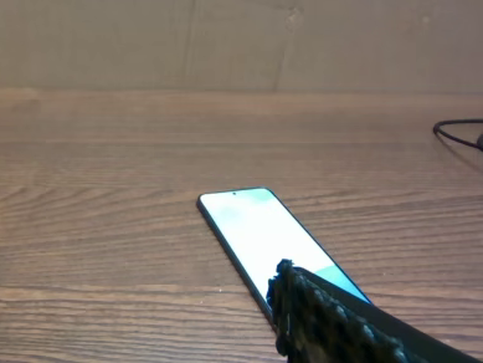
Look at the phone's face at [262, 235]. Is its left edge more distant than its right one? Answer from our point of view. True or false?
false
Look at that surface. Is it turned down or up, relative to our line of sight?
up
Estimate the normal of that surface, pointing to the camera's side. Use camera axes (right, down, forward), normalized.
x=0.19, y=-0.79, z=-0.58
